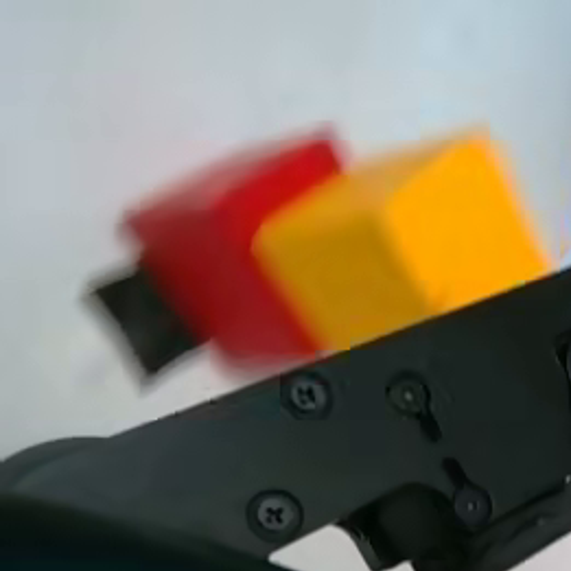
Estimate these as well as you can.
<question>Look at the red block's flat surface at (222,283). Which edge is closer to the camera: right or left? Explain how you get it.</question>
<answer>Normal (right, down, forward): x=-0.56, y=0.54, z=-0.63
Result: Right.</answer>
